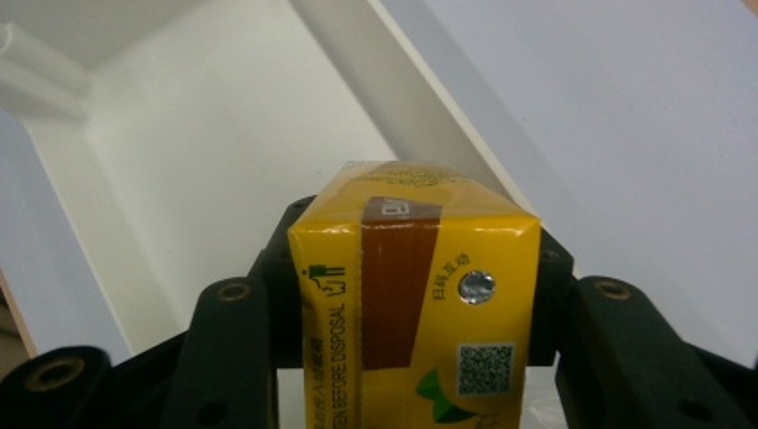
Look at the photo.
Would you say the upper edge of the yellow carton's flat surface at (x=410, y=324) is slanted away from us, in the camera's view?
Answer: nope
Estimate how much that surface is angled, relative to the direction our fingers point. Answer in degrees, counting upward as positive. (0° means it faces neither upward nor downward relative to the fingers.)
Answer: 7
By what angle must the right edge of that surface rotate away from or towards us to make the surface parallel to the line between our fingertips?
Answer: turn it away from us by 1°
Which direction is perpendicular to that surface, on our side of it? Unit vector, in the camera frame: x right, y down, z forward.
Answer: [-0.01, 0.19, -0.98]
